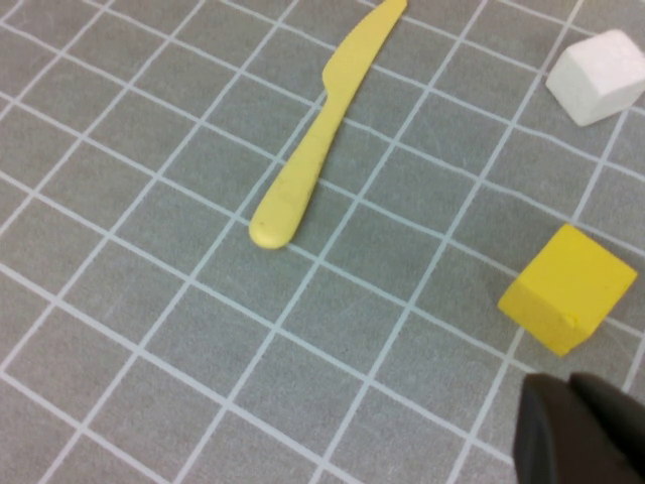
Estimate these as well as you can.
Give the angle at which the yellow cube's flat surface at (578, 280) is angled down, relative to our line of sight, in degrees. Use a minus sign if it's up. -23
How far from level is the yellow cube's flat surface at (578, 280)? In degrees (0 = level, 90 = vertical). 1 degree
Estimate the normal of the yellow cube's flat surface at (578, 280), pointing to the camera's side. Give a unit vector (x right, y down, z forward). x=-0.03, y=-0.43, z=-0.90
